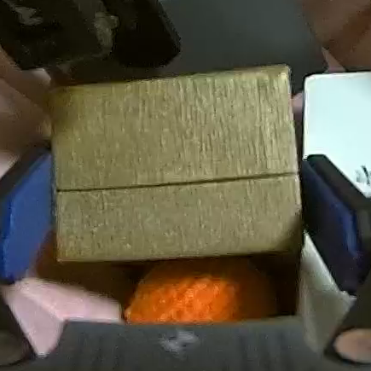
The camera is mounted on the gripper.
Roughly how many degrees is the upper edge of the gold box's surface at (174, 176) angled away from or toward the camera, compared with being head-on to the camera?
2 degrees away from the camera
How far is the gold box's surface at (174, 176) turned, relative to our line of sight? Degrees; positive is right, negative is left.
-5
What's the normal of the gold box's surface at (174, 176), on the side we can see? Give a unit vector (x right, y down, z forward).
[-0.07, -0.03, -1.00]
